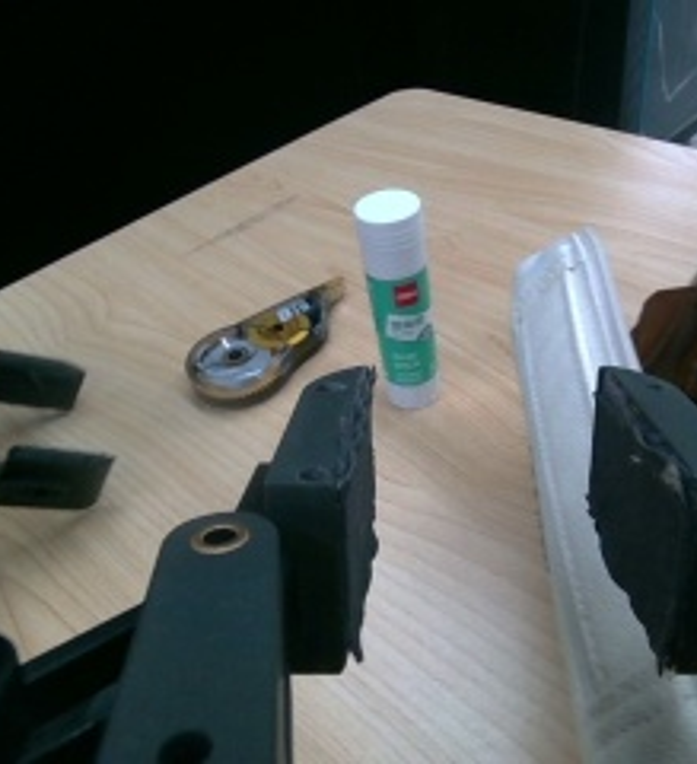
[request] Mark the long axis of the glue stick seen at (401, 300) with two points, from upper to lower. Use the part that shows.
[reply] (388, 189) and (414, 407)
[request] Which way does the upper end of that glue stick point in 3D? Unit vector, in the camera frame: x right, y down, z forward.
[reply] (-0.15, -0.76, -0.63)
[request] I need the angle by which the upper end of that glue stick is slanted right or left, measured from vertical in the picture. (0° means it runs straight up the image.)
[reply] Left by 7 deg.
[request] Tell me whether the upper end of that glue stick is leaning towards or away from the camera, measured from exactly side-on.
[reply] Towards.
